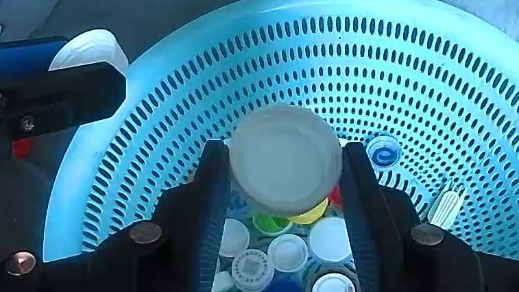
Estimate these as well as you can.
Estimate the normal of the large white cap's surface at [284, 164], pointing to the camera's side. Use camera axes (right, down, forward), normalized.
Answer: x=-0.12, y=-0.36, z=-0.93
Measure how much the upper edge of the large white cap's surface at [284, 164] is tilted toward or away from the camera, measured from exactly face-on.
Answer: away from the camera by 18°
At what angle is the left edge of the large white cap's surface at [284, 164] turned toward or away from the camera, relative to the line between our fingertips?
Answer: away from the camera by 5°
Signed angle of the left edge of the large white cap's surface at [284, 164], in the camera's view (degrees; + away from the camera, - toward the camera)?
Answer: 4
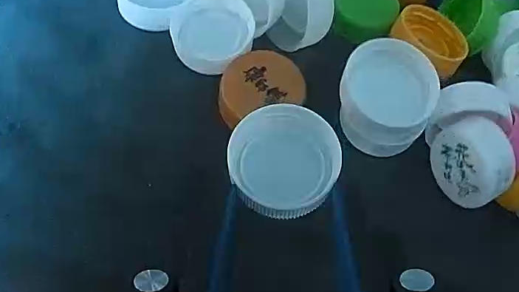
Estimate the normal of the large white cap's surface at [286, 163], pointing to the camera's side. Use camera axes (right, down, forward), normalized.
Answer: x=0.00, y=-0.32, z=-0.95
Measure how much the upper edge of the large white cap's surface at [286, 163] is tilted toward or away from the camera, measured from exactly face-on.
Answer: away from the camera by 16°
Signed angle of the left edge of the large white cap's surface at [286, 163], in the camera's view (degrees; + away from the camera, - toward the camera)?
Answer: -3
